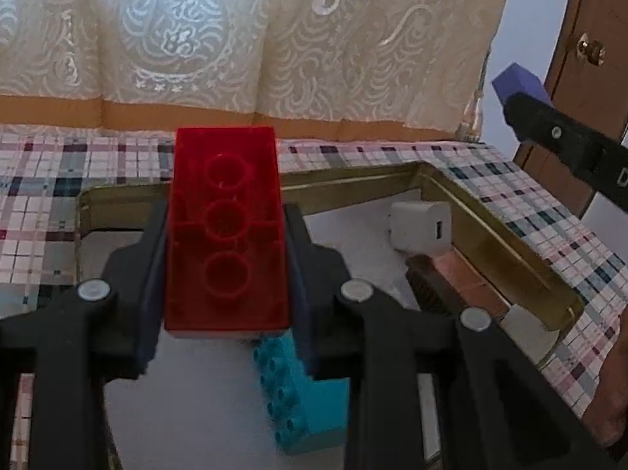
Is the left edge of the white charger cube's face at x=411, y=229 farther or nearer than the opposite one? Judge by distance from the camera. farther
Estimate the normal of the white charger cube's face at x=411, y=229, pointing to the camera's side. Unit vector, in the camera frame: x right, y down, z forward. (-0.91, 0.05, -0.42)
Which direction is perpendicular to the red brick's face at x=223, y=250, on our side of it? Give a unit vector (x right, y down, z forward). (0.19, -0.31, -0.93)
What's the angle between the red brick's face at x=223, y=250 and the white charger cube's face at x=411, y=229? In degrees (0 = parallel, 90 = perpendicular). 79 degrees
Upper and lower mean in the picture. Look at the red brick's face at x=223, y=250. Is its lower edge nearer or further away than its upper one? nearer
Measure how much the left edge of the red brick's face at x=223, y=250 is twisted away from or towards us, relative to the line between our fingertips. away from us by 1 degree
